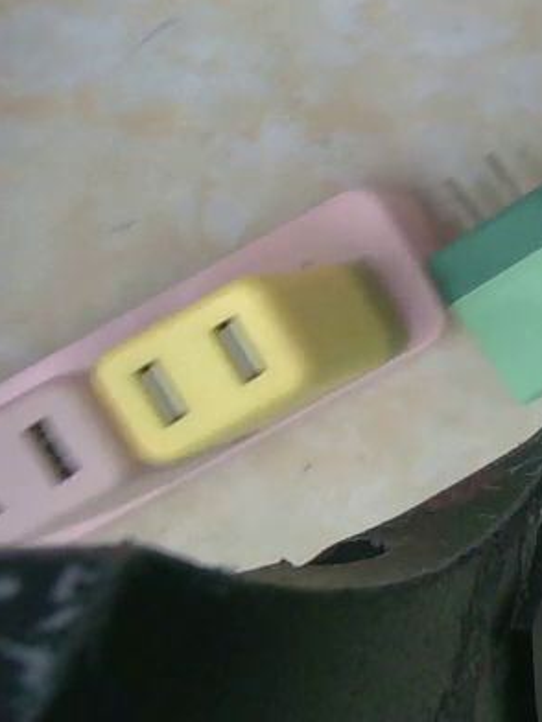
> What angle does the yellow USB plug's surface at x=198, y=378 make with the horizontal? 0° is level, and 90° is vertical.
1°
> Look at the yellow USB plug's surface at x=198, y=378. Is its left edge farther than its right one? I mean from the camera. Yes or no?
yes
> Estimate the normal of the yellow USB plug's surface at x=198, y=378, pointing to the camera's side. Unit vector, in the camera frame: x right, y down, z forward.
x=-0.53, y=0.17, z=-0.83
